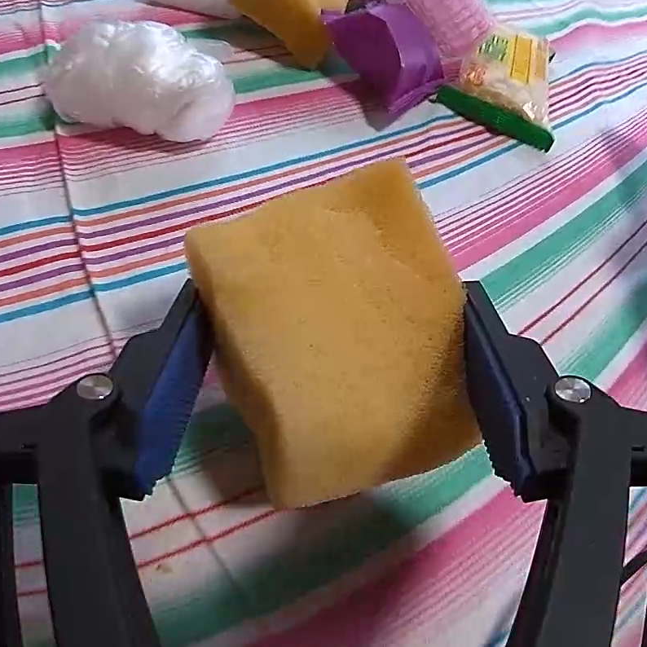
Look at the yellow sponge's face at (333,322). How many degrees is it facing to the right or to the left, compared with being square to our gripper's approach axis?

12 degrees right.

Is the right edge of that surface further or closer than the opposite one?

Further.

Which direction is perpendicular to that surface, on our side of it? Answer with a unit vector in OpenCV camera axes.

x=0.16, y=-0.14, z=-0.98

